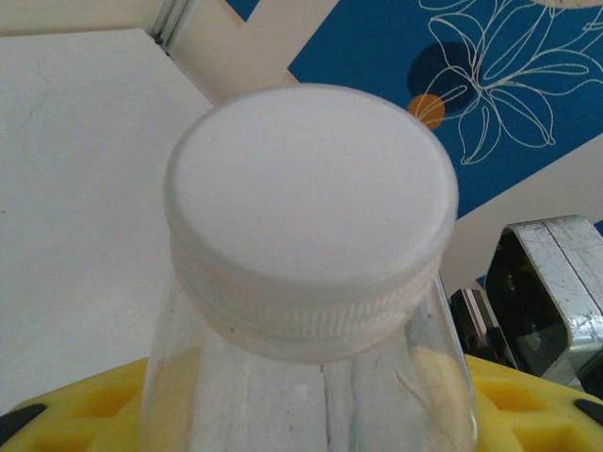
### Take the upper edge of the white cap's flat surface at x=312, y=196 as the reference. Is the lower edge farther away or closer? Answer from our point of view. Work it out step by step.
Normal (right, down, forward): x=0.08, y=-0.52, z=-0.85
Result: closer

